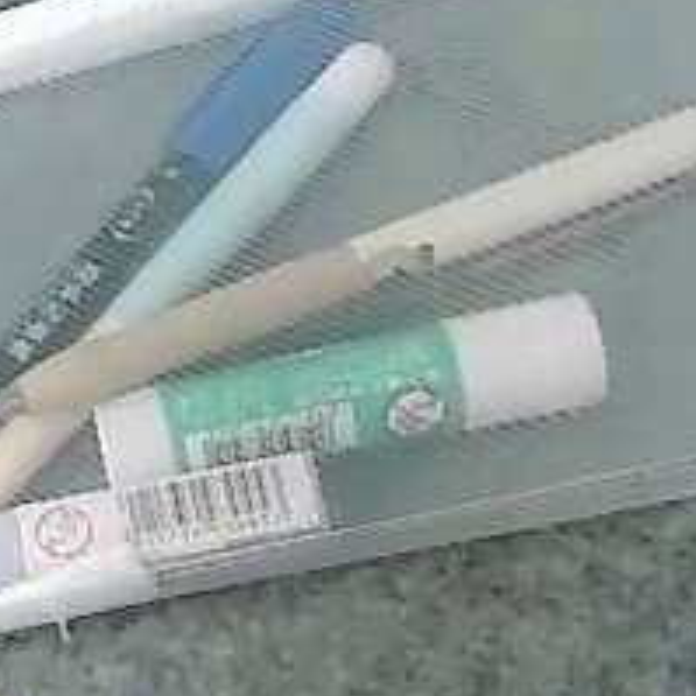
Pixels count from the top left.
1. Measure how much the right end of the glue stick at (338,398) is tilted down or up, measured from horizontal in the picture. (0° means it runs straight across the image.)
Up by 11°.
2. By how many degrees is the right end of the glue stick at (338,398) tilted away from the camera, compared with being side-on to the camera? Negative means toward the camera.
11
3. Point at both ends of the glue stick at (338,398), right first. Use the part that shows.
(604,347) and (100,444)
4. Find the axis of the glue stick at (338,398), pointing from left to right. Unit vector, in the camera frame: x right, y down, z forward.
(0.96, -0.19, 0.19)
